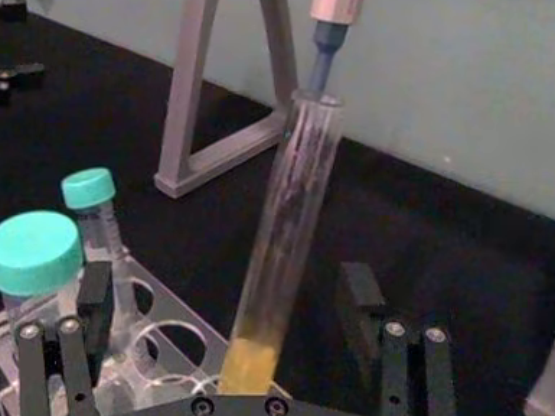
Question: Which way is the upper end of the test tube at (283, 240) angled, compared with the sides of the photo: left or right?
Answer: right

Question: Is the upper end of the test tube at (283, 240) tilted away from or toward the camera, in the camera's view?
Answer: toward

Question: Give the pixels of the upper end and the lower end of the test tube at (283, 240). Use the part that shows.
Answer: (321, 94) and (242, 401)

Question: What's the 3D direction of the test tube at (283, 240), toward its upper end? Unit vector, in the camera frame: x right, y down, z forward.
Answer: [0.23, -0.87, -0.44]

